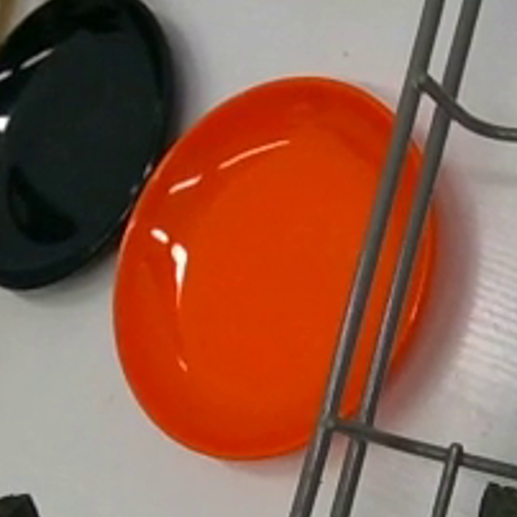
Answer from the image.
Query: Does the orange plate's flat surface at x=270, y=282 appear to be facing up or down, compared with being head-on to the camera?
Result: up
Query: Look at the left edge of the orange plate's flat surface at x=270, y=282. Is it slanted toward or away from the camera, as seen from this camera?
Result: away
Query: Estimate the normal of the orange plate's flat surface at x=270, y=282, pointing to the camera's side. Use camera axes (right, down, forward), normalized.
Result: [-0.60, -0.26, -0.76]
